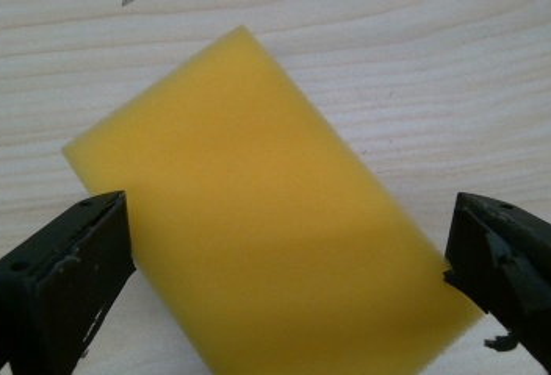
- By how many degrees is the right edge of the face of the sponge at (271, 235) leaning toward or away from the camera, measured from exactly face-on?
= 1 deg away from the camera.
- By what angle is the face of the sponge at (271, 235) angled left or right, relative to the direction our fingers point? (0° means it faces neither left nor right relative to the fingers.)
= 1 deg left.
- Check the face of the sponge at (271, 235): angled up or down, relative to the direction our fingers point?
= Up.
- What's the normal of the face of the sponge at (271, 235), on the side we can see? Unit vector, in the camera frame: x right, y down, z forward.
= (0.03, -0.19, -0.98)
